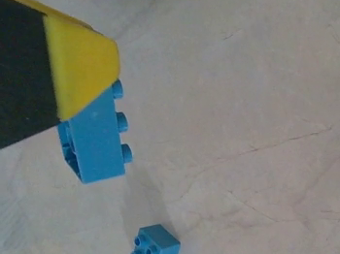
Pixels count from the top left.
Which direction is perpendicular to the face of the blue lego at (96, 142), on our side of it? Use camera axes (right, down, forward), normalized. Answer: x=0.09, y=0.17, z=-0.98
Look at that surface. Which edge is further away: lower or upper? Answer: lower
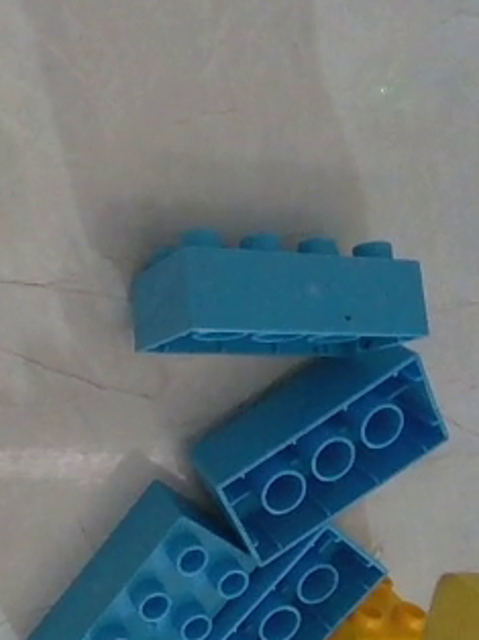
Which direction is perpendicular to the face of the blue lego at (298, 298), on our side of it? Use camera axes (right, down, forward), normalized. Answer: x=0.49, y=-0.15, z=-0.86
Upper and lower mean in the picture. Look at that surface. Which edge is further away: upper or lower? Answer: upper
